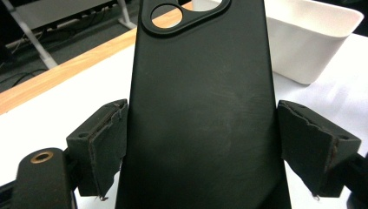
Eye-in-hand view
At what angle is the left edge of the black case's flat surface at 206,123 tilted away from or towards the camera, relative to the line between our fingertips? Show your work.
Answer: Normal (right, down, forward): [-0.08, -0.24, -0.97]
Line between the fingertips: [1.00, 0.00, 0.00]
Result: away from the camera by 4 degrees
